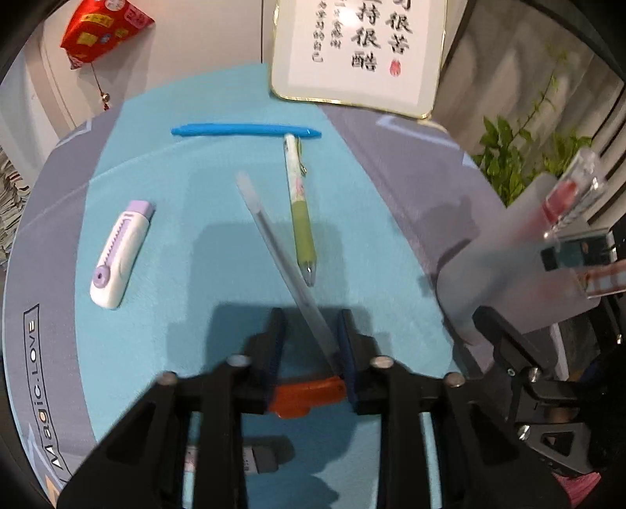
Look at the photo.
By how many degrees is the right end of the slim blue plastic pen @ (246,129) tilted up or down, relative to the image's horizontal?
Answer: Down by 1°
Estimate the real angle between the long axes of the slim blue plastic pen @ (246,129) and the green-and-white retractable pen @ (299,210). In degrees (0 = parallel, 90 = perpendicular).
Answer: 80°
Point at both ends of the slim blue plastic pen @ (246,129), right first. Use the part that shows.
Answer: (321,135) and (170,132)
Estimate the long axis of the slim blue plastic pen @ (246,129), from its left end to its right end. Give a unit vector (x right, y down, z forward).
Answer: [0.99, 0.08, 0.10]
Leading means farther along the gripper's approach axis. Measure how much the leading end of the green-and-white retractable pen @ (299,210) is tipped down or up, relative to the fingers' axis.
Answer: Up by 51°
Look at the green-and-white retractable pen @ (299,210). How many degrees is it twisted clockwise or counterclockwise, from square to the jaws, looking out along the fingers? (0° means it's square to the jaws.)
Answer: Counterclockwise by 11°
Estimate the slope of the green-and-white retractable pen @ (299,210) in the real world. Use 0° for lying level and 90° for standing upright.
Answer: 1°
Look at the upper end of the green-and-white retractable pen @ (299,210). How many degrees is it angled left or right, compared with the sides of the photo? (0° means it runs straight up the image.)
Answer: Left by 8°
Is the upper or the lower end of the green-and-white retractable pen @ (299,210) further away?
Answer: The upper end
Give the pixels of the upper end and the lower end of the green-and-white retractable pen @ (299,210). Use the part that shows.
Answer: (289,134) and (310,286)
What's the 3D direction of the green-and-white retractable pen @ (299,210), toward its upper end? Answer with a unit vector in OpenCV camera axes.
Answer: [-0.14, -0.90, 0.41]
